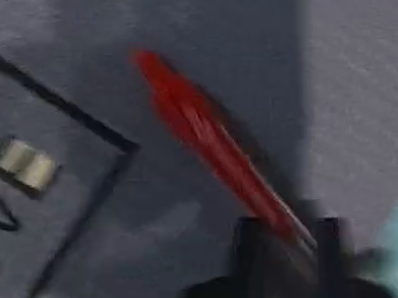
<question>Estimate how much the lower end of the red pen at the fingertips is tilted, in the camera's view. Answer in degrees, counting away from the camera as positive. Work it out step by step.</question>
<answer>Ends: lower (312,254); upper (136,50)
Axis, upper to lower (right, down, forward): [0.65, 0.75, 0.08]
Result: 7</answer>
